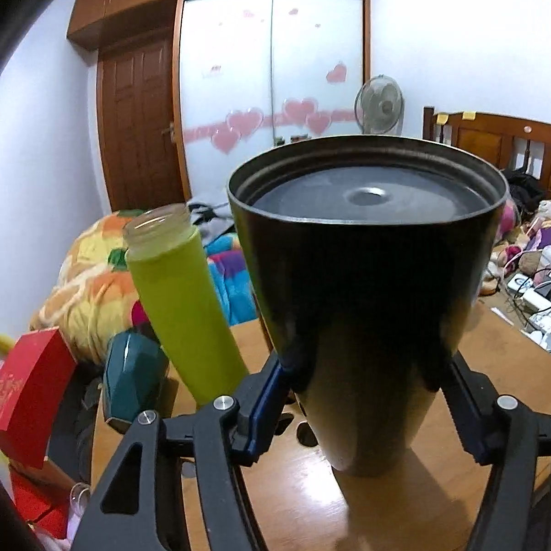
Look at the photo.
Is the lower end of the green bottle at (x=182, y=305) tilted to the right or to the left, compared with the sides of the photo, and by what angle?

right by 19 degrees

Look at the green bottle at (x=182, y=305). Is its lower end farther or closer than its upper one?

farther

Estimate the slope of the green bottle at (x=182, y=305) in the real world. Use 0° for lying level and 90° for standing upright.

86 degrees

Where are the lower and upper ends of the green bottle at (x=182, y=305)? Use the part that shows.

(x=222, y=397) and (x=156, y=208)

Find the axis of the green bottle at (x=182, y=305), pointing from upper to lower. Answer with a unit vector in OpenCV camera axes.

[0.15, 0.90, 0.41]

